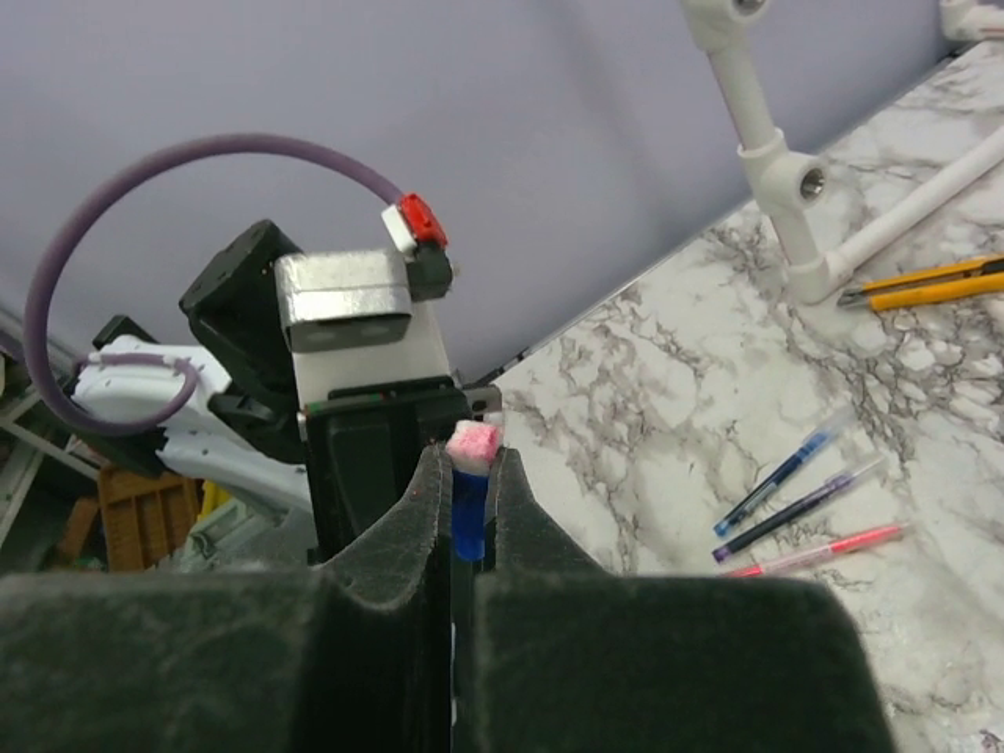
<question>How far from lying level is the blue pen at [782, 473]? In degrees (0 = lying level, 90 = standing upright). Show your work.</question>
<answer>Ends: left [716, 533]; right [852, 409]
Axis, right to left (right, down, forward): (-0.75, 0.66, -0.04)
Up: (-0.52, -0.61, -0.60)
Result: 1°</answer>
